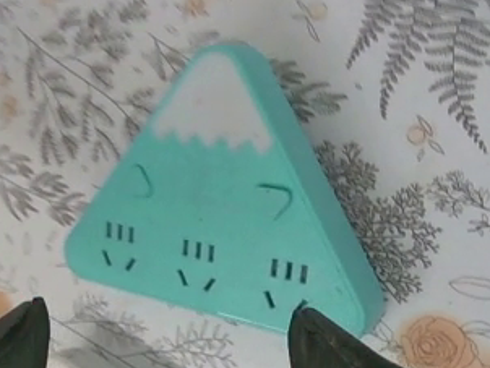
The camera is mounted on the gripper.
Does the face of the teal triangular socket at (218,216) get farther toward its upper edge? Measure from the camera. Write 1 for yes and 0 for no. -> 0
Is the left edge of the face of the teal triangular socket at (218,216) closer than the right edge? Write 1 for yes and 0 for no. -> 0
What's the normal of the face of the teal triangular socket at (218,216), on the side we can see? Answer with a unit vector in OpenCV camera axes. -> (-0.41, 0.11, -0.90)
